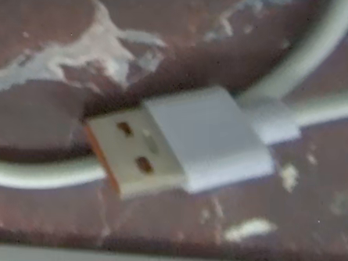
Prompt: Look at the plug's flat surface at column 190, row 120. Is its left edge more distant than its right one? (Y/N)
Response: N

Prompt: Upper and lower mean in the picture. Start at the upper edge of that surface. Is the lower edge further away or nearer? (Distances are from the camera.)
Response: Nearer.

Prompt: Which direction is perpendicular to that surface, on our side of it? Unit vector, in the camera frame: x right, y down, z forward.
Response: (0.16, -0.39, -0.91)

